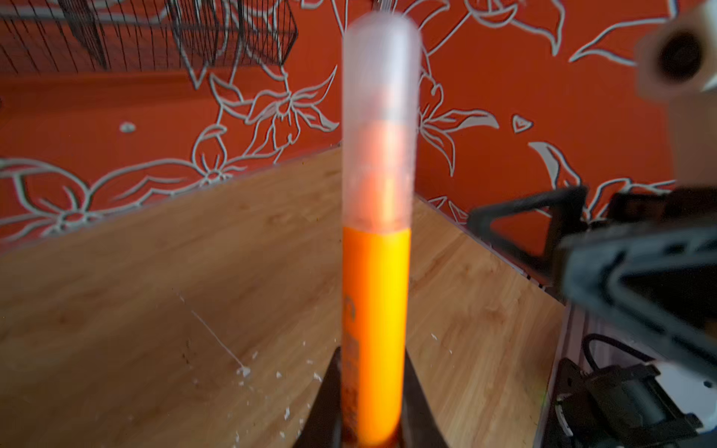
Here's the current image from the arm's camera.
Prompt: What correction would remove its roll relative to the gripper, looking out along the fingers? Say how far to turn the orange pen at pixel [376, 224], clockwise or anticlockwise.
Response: turn it anticlockwise by 1 deg

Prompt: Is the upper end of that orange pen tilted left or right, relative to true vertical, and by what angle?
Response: left by 22 deg

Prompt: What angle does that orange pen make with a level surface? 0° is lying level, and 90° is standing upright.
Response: 56 deg

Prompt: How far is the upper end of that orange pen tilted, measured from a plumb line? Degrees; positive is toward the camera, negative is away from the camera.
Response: -27

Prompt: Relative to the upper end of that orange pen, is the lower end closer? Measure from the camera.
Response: nope

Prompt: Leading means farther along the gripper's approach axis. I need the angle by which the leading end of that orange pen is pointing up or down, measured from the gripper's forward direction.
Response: up by 74 deg

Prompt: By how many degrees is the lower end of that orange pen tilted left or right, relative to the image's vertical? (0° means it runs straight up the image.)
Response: left by 1 deg

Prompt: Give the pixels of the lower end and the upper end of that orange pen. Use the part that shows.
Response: [371, 447] and [381, 12]

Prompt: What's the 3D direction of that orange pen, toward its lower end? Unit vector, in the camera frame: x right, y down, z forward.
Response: (-0.01, 0.98, 0.22)

